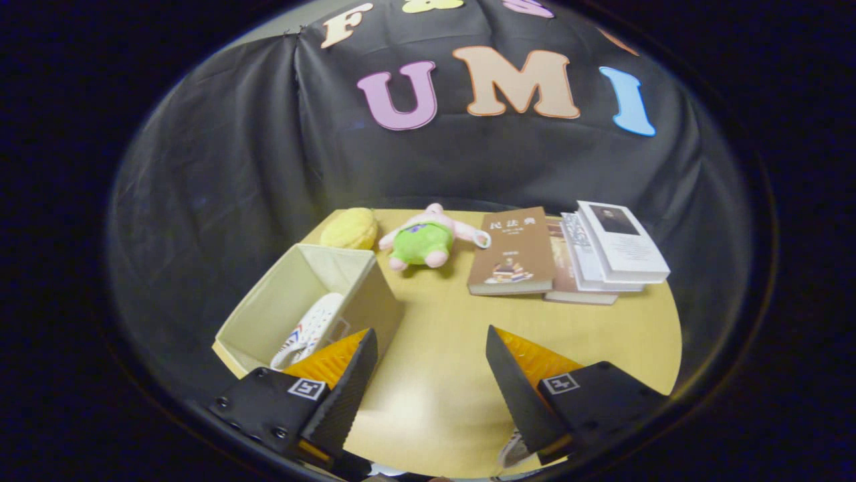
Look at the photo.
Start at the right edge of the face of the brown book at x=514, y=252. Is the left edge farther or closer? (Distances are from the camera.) farther
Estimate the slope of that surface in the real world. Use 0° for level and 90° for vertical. 14°
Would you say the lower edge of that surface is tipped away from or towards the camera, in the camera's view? towards the camera
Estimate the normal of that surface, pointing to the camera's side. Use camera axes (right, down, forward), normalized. x=-0.39, y=-0.78, z=-0.50
